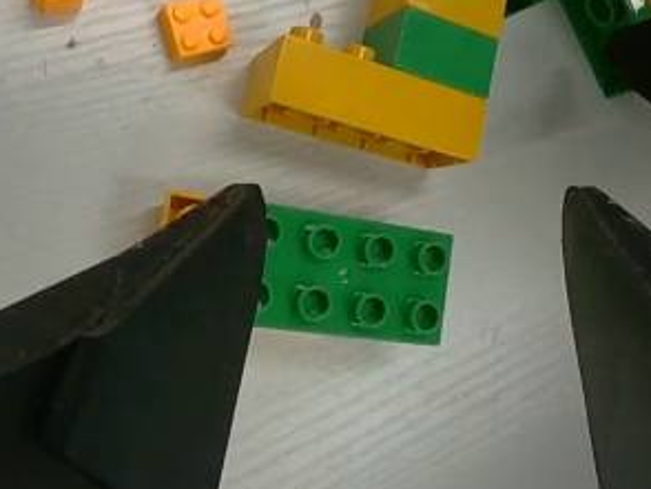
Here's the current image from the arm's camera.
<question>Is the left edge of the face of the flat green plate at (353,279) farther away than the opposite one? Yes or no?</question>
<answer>No.</answer>
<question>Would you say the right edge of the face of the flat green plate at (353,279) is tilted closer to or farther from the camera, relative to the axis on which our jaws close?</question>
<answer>Farther from the camera.</answer>
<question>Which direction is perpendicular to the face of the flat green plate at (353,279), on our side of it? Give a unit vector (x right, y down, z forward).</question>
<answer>(0.36, 0.00, -0.93)</answer>
